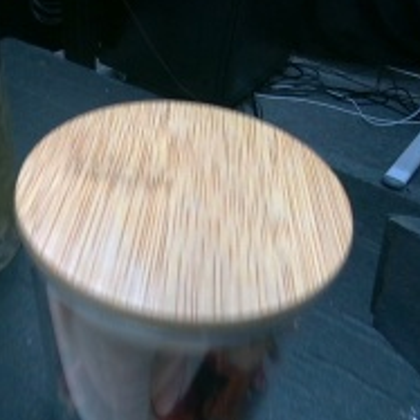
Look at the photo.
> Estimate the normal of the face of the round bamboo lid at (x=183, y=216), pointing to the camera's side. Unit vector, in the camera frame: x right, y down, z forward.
(0.15, -0.74, -0.65)
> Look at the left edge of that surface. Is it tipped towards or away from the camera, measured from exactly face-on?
Towards the camera
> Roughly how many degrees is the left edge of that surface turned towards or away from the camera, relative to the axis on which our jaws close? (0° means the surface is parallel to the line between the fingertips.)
Towards the camera by 2°
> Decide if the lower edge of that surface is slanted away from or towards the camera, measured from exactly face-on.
Towards the camera
